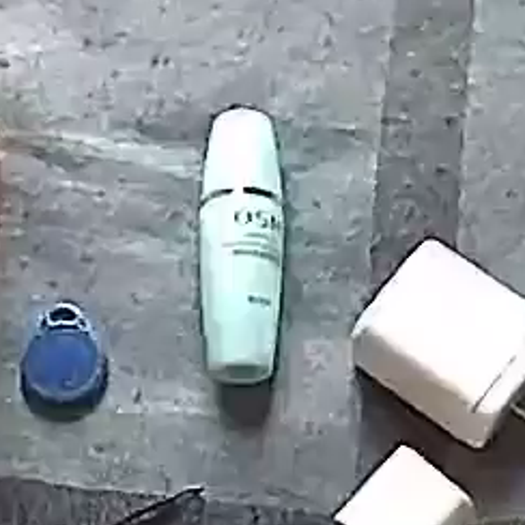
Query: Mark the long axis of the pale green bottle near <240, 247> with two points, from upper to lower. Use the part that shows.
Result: <243, 106> and <239, 388>
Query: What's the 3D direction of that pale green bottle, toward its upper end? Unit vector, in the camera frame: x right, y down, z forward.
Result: (0.00, -0.91, 0.41)
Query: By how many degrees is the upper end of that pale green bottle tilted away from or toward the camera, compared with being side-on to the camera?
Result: Away from the camera by 25°
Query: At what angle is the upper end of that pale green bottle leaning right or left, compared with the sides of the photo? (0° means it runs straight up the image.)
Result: Right by 1°
